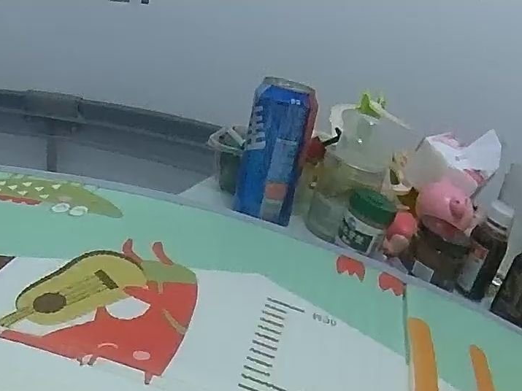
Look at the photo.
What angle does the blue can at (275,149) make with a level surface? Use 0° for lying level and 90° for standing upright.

86 degrees

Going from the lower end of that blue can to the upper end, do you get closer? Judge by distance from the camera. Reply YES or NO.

YES

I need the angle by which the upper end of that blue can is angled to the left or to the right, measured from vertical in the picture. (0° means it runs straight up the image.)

To the right by 13 degrees

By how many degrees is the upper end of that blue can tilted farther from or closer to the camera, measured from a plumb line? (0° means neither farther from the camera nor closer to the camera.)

Closer to the camera by 3 degrees

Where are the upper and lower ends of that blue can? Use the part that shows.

(291,80) and (259,218)

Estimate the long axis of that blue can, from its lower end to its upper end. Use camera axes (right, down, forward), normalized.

x=0.24, y=-0.90, z=-0.36

